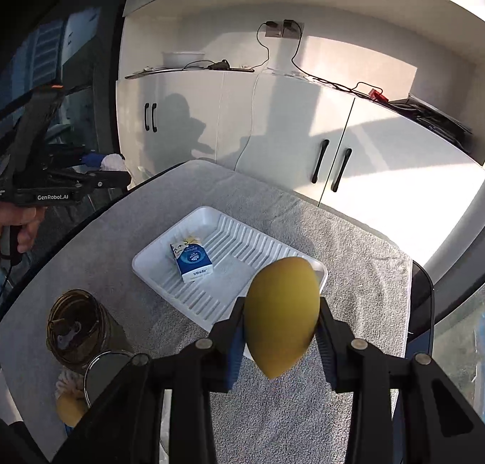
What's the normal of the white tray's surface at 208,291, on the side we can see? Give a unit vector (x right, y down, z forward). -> x=0.07, y=-0.73, z=-0.69
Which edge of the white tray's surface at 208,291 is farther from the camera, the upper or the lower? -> Upper.
